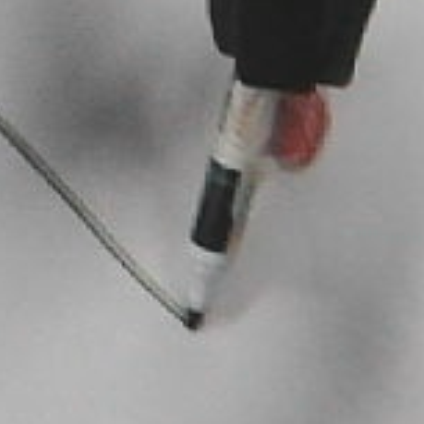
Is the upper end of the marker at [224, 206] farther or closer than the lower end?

Closer.

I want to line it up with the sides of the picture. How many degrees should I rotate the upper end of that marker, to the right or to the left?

Turn it left by 16 degrees.

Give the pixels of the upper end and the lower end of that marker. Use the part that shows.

[258, 86] and [190, 328]

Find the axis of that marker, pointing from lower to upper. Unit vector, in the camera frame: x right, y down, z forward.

x=0.23, y=-0.87, z=-0.45

